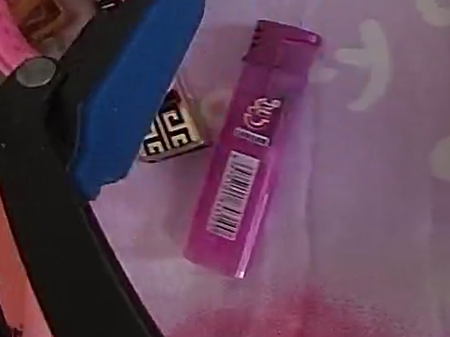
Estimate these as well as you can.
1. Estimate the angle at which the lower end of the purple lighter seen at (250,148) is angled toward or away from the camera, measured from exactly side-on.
3° away
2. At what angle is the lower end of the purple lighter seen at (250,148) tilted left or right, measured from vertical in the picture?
16° left
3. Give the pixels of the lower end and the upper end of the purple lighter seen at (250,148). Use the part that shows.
(215,270) and (288,24)
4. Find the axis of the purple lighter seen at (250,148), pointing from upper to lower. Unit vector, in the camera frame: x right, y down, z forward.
[-0.30, 0.95, 0.09]
